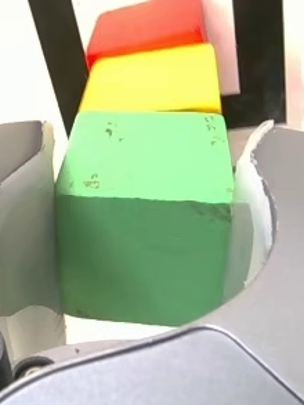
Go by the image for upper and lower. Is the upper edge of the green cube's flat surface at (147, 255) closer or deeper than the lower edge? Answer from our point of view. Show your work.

Normal (right, down, forward): x=-0.07, y=0.41, z=-0.91
Result: Closer.

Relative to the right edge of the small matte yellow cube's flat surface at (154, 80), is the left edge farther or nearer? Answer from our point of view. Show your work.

Normal (right, down, forward): x=-0.09, y=-0.78, z=-0.62
Result: Farther.

